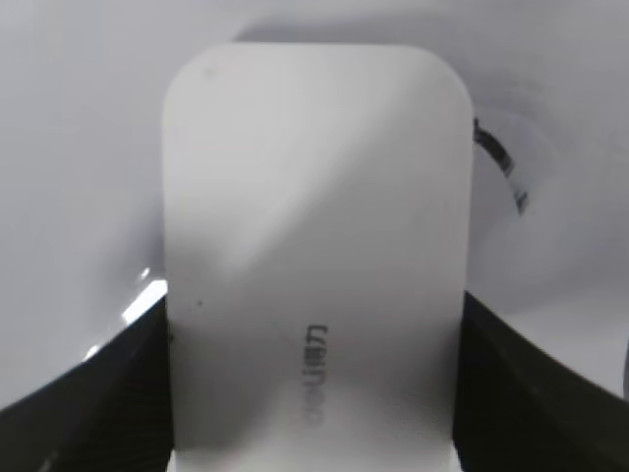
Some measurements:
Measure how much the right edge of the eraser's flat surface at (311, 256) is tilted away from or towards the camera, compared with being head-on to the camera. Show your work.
Normal (right, down, forward): [0.01, 0.16, -0.99]
Result: 0 degrees.
